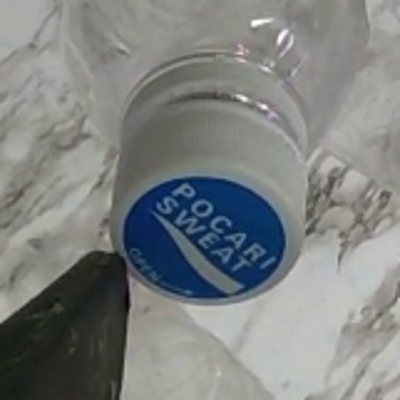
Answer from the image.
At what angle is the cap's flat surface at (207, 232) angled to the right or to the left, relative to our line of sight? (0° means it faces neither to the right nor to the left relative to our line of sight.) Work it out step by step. Normal (right, down, forward): [0.00, 0.56, -0.83]
Result: 1 deg right.
